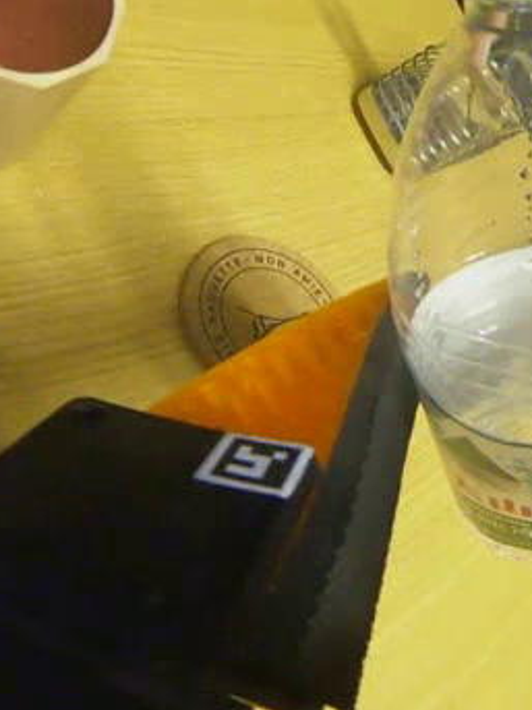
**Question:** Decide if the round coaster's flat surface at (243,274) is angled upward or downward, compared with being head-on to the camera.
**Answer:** Upward

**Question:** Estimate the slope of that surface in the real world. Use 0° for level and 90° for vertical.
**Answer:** 4 degrees

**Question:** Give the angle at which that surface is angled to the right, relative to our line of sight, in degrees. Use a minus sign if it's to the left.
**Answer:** 30

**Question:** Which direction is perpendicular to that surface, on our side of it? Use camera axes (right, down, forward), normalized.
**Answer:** (0.47, -0.28, -0.83)

